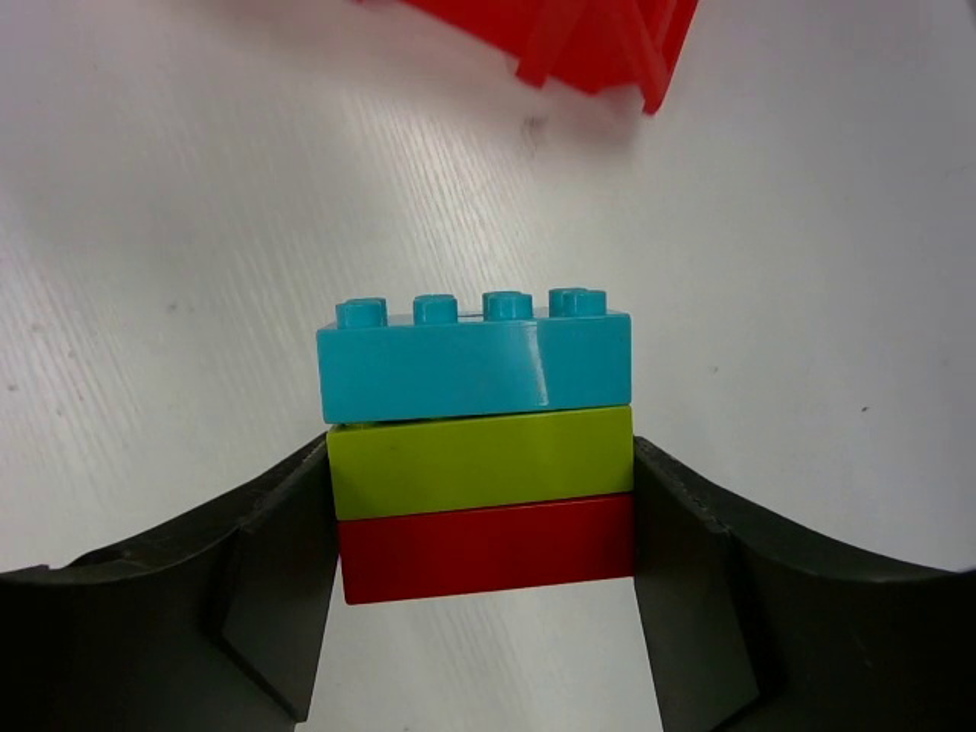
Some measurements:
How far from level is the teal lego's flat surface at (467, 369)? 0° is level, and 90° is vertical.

10 deg

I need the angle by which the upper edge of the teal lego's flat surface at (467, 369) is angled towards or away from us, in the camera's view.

towards us by 7 deg

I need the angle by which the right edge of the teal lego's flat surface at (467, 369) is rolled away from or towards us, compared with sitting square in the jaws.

away from us by 6 deg

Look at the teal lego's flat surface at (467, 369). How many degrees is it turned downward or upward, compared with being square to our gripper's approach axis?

upward by 42 deg

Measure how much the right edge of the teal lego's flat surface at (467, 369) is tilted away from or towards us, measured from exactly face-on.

away from us by 3 deg

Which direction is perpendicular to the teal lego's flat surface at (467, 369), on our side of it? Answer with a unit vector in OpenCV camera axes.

(0.09, 0.12, -0.99)

